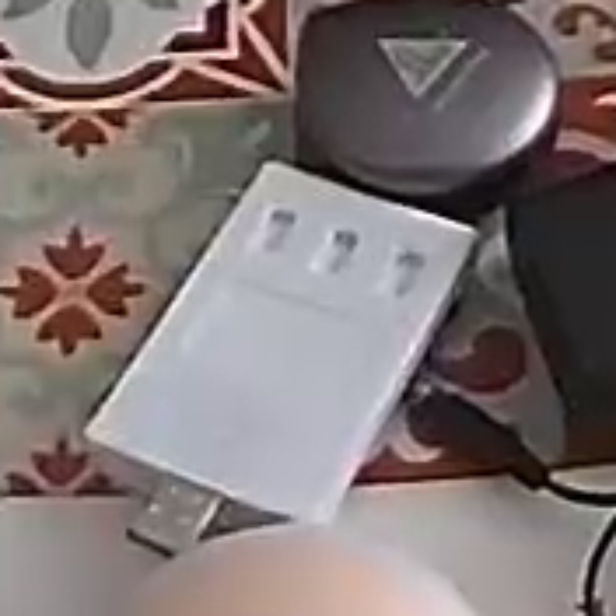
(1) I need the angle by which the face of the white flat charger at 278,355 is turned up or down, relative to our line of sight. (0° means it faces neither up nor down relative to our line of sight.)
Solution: 32° up
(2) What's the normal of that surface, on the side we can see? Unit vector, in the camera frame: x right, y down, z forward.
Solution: x=-0.02, y=-0.55, z=-0.83
